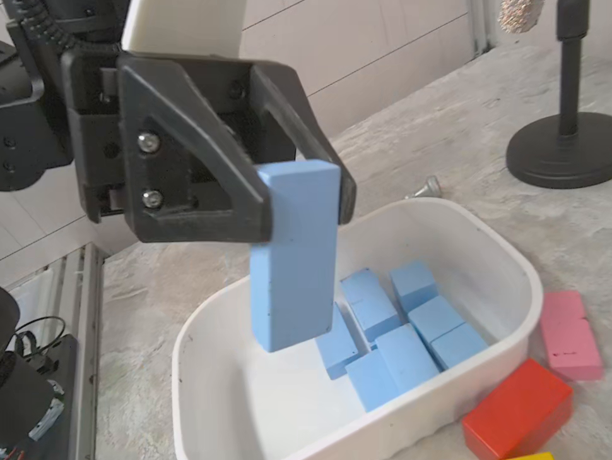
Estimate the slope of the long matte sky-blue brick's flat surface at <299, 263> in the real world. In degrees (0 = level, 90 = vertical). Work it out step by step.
Normal (right, down, forward): (0.45, 0.31, -0.84)
Up: (-0.34, -0.77, -0.54)
Result: 86°
